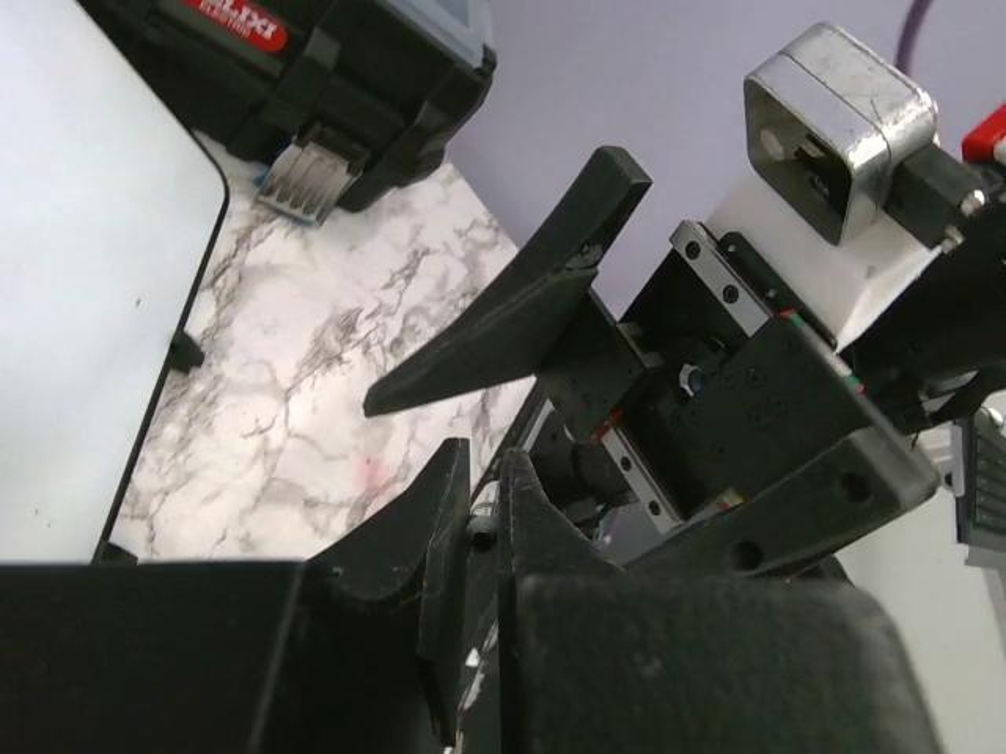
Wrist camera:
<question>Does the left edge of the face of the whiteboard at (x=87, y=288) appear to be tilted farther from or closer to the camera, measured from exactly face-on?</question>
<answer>Closer</answer>
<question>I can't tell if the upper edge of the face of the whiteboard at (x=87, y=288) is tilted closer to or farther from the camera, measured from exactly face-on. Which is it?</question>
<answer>Farther</answer>
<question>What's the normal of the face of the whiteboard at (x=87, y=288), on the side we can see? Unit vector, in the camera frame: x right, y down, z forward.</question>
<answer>x=0.96, y=-0.11, z=-0.25</answer>
